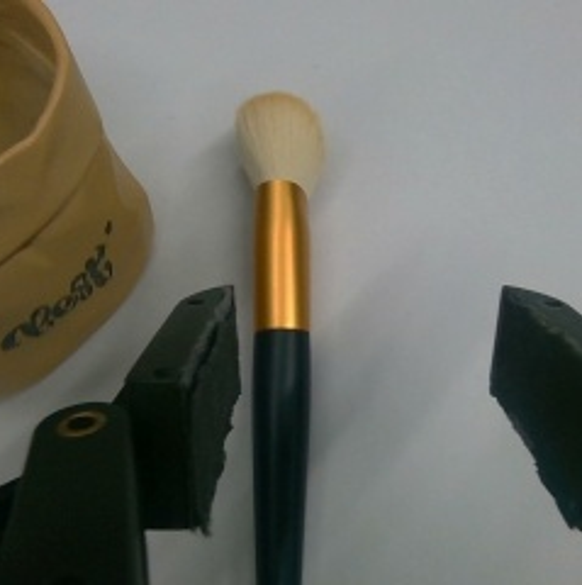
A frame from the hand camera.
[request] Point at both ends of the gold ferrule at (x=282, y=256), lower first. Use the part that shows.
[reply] (x=282, y=330) and (x=283, y=181)
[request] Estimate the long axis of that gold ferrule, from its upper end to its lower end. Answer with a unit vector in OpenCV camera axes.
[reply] (0.00, 0.95, -0.31)
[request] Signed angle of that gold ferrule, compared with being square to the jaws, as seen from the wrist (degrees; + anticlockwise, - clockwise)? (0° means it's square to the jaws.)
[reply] 1
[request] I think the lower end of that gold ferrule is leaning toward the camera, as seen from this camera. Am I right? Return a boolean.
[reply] True
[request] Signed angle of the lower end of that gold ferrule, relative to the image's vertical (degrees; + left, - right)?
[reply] 0
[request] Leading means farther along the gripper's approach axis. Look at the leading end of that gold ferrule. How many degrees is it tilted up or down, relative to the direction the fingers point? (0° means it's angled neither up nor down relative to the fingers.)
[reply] 55 deg up.
